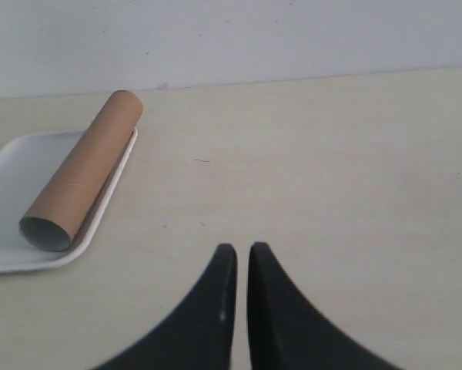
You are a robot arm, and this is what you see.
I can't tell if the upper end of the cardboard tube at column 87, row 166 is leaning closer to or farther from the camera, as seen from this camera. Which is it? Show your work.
Ends: upper column 134, row 94; lower column 36, row 246
Axis, lower to upper (right, down, forward): [0.11, -0.66, 0.74]
Result: Farther.
